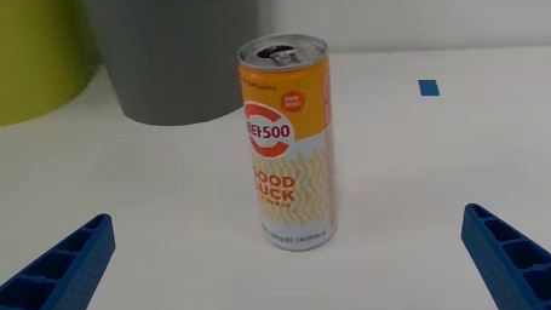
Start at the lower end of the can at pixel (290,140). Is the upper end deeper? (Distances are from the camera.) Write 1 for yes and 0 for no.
0
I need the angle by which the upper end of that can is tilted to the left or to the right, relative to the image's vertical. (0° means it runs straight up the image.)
5 degrees left
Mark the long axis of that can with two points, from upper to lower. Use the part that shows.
(281,34) and (300,250)
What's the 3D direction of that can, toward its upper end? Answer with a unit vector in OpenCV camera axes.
(-0.09, -0.84, -0.54)
